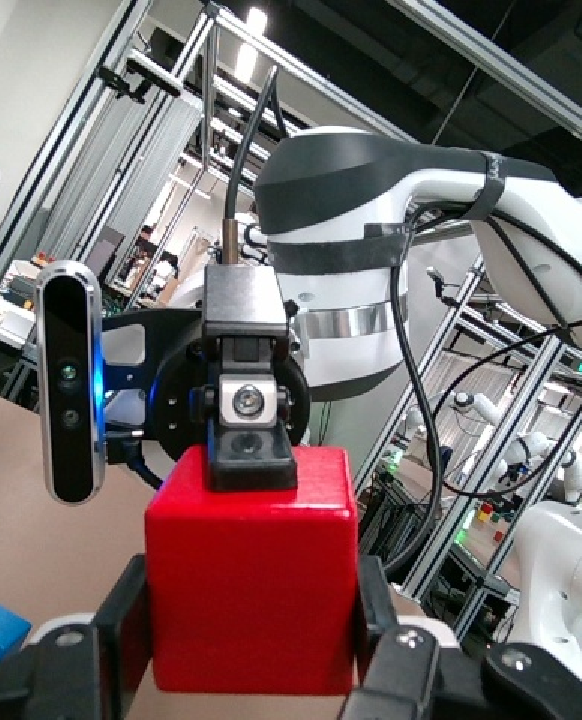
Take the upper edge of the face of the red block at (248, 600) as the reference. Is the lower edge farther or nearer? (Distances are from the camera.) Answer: Farther.
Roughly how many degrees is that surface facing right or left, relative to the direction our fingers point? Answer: 1 degree left.
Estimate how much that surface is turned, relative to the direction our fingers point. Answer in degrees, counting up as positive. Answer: -3
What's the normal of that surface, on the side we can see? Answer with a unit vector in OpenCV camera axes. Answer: (-0.02, 0.12, -0.99)
